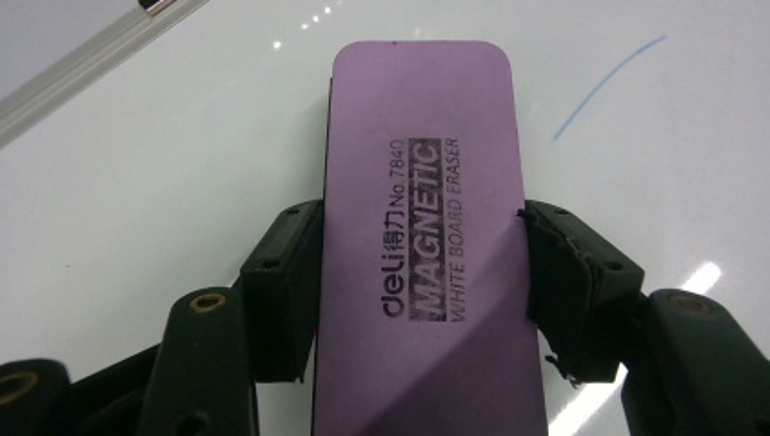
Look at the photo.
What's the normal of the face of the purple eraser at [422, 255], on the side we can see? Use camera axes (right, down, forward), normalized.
x=-0.01, y=-0.30, z=-0.96
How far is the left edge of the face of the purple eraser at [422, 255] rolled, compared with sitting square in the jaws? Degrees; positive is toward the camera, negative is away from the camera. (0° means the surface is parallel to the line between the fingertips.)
-1
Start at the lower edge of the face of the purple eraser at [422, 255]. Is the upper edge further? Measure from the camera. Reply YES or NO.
YES
